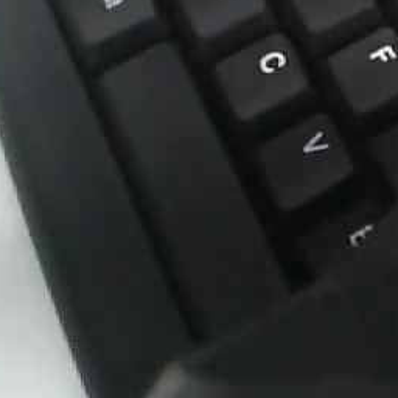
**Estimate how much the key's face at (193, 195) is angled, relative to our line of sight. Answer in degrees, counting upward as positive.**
8

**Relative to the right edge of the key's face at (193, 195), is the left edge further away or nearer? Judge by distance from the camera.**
further away

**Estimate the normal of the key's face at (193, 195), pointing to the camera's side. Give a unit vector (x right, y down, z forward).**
(-0.35, -0.12, -0.93)

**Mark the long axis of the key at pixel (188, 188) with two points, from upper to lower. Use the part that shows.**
(133, 55) and (244, 324)

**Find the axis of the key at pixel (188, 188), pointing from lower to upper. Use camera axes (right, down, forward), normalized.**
(-0.39, -0.88, 0.26)

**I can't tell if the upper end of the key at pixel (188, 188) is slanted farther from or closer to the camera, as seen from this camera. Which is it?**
farther

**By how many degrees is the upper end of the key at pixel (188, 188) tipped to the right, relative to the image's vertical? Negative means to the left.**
-22

